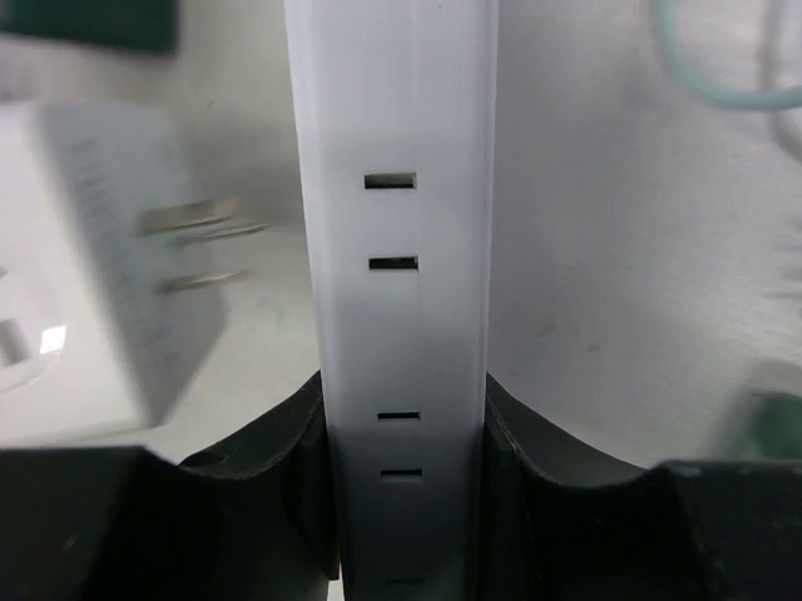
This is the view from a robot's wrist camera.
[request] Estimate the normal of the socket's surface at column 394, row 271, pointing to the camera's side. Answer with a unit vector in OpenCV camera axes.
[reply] [0.01, 0.31, -0.95]
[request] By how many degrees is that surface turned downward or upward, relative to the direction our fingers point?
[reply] 31° up
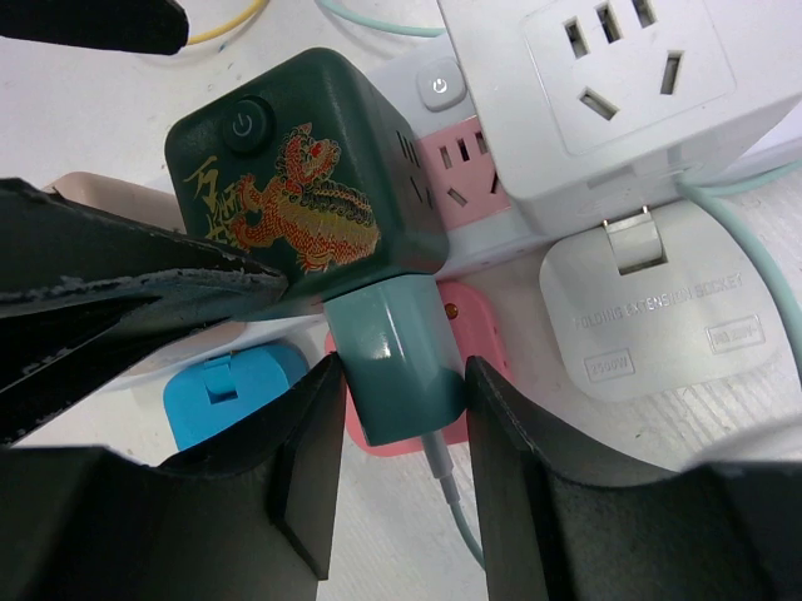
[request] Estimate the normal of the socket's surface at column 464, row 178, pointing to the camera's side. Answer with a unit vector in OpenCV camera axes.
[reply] [-0.24, 0.05, -0.97]
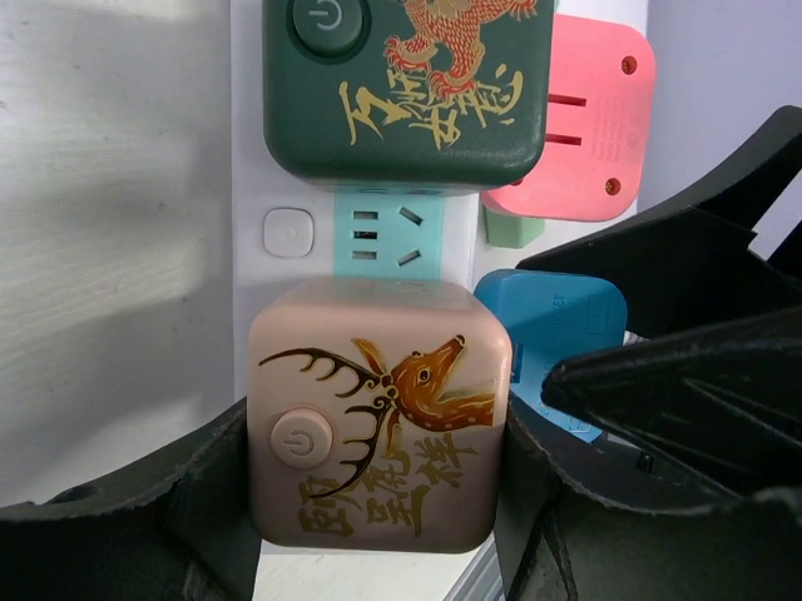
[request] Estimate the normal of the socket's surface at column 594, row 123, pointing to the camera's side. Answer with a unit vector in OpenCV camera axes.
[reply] [0.12, 0.11, -0.99]
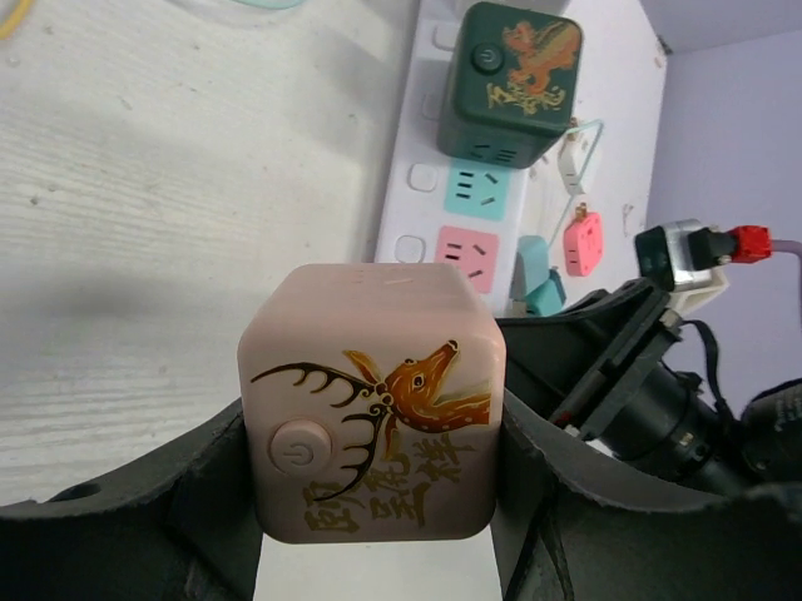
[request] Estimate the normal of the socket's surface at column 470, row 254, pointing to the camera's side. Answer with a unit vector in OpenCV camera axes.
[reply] [-0.06, 0.06, -1.00]
